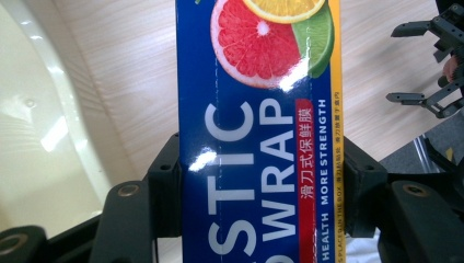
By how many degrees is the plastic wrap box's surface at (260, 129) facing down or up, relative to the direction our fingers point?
up by 18 degrees
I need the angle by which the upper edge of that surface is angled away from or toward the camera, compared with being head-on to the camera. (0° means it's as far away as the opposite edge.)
away by 1 degree
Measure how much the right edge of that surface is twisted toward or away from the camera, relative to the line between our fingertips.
away by 1 degree
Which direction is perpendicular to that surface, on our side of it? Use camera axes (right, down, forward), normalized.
(0.01, -0.01, -1.00)
